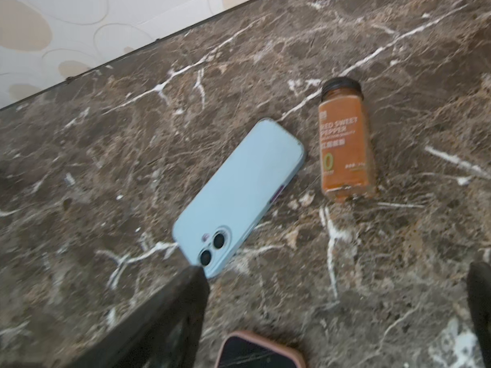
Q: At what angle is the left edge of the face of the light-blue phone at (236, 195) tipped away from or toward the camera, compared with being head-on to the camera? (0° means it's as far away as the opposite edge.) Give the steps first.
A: Normal (right, down, forward): [-0.53, -0.28, -0.80]
Result: Away from the camera by 35°
